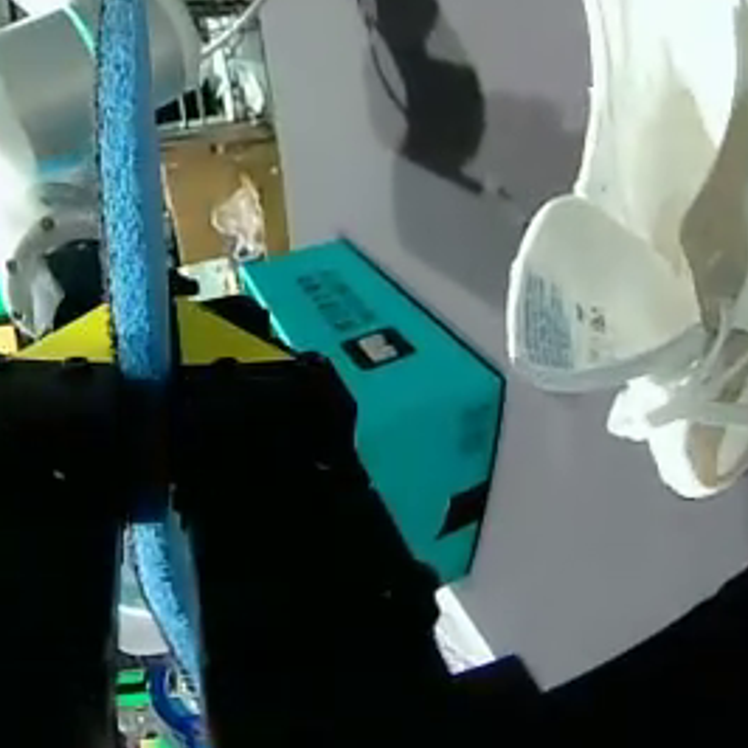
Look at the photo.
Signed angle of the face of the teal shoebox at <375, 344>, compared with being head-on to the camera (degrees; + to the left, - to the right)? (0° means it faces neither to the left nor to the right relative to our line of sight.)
5
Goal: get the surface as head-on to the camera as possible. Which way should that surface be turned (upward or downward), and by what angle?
Turn it 55° downward.
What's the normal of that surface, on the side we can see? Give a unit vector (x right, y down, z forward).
[-0.04, -0.79, -0.61]
